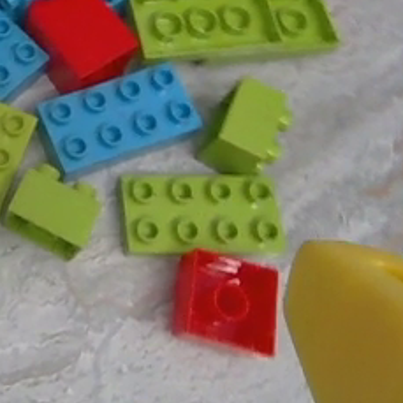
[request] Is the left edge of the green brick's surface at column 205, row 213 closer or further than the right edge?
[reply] Closer.
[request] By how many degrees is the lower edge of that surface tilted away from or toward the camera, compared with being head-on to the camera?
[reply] Toward the camera by 13 degrees.
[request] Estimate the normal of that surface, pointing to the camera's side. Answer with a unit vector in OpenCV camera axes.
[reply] (0.30, -0.24, -0.92)
